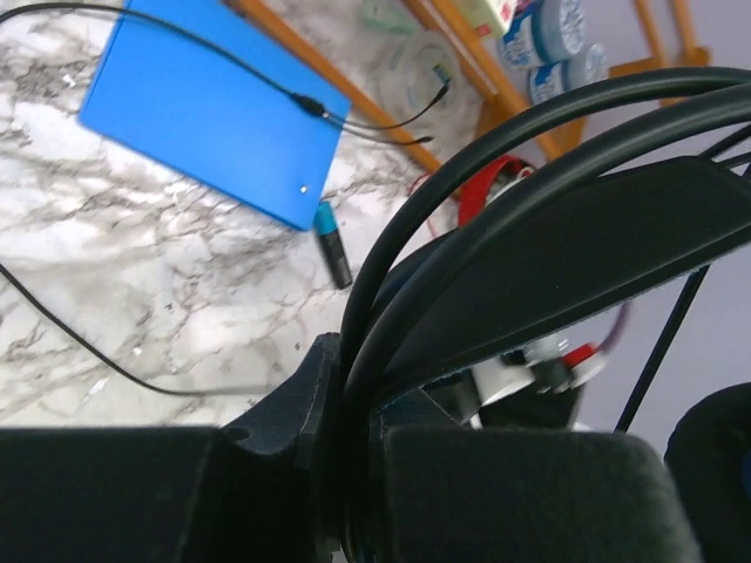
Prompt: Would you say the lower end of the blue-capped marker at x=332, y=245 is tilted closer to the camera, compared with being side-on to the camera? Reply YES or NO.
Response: NO

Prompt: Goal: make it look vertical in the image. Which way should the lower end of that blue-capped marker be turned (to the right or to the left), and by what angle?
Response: turn it 17° to the left

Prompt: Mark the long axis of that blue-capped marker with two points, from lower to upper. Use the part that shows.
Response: x=344, y=288 and x=319, y=202

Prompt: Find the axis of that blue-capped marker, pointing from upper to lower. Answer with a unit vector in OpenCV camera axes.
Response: x=0.24, y=0.89, z=0.40

